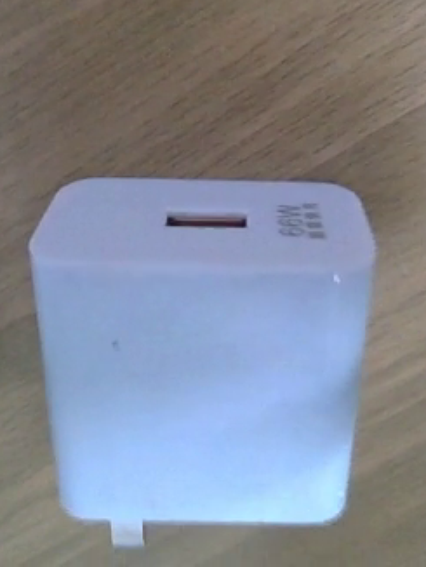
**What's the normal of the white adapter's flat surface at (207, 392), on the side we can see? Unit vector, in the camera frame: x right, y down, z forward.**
x=-0.02, y=0.54, z=-0.84

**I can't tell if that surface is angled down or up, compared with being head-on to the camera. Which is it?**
Down

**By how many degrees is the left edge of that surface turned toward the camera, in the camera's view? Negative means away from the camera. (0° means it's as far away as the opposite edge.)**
-2

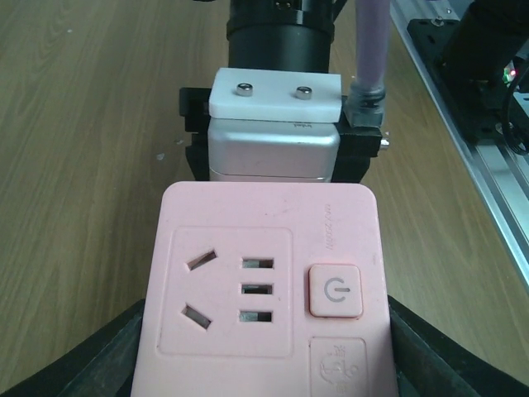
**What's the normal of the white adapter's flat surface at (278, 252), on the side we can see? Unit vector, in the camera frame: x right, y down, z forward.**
x=-0.02, y=-0.41, z=-0.91

